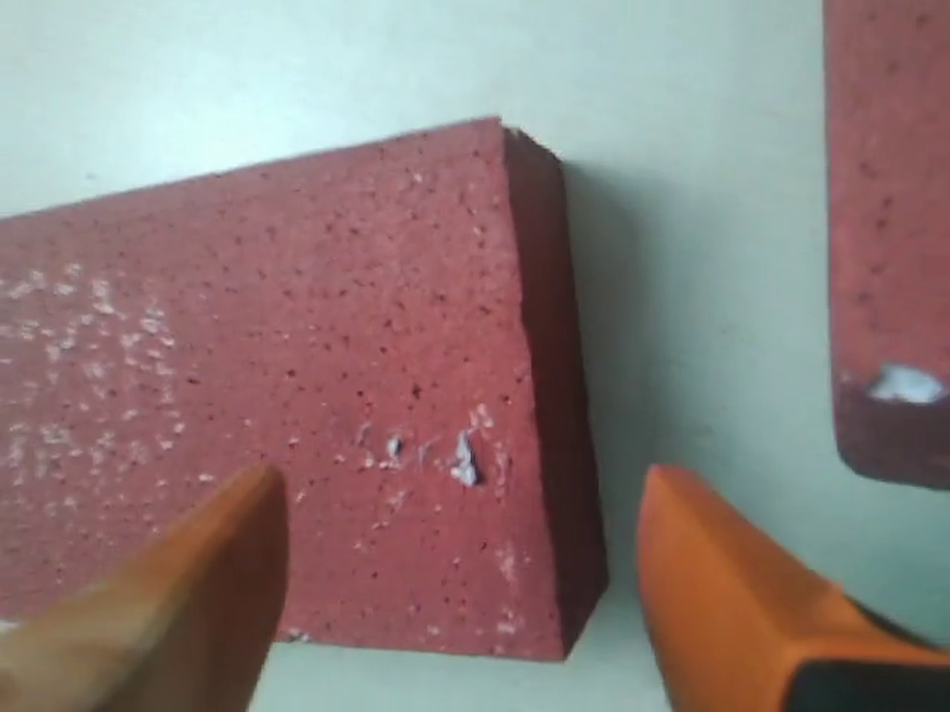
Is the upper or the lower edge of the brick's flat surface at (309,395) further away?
lower
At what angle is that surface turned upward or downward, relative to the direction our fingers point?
16 degrees up
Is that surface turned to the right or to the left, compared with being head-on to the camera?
left
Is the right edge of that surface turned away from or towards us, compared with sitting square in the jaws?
towards
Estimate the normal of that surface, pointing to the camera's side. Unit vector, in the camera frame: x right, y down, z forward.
(-0.36, 0.11, -0.92)
